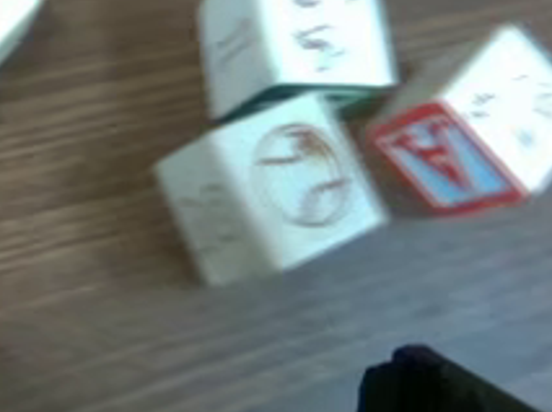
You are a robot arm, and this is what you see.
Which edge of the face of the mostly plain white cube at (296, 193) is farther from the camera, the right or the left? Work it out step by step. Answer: Normal (right, down, forward): [0.37, -0.21, -0.91]
Result: Right
